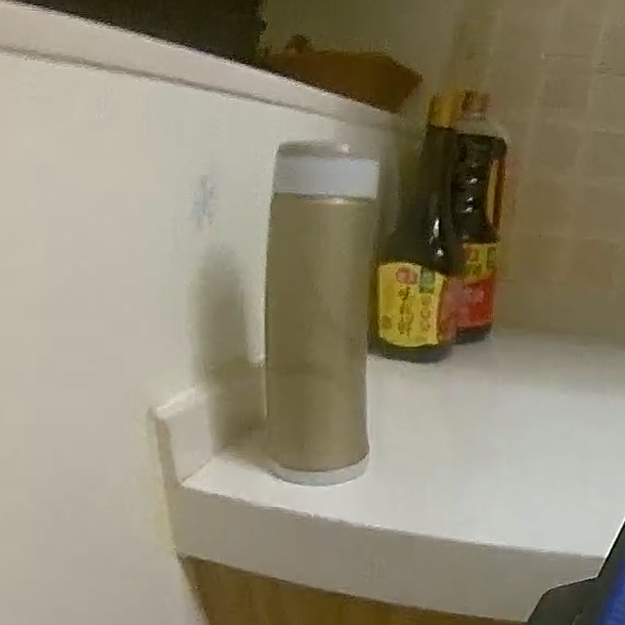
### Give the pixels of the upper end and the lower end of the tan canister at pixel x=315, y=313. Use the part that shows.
x=332, y=143 and x=318, y=484

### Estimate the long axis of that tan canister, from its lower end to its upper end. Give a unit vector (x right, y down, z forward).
x=0.03, y=-0.98, z=-0.17

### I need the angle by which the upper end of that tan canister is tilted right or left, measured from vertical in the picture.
Right by 2 degrees

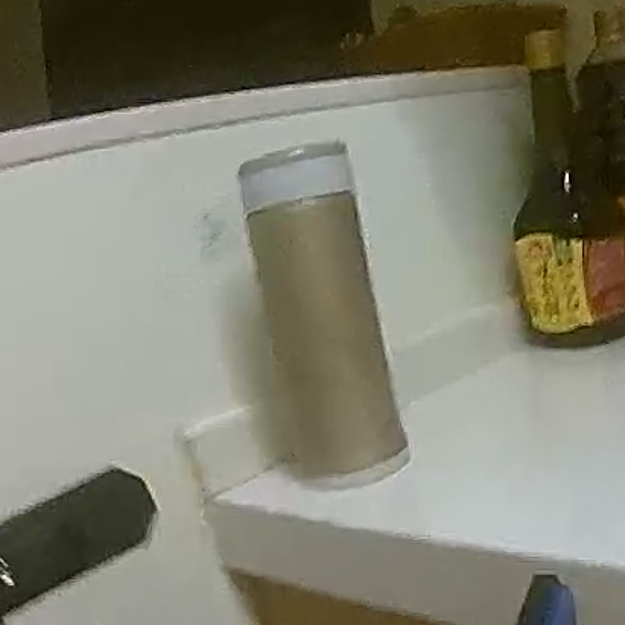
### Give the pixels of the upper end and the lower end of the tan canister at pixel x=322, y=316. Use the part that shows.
x=294, y=148 and x=359, y=483

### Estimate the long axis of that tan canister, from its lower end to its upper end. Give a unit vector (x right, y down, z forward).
x=-0.20, y=-0.97, z=-0.12

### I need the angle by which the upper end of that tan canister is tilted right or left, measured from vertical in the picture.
Left by 11 degrees

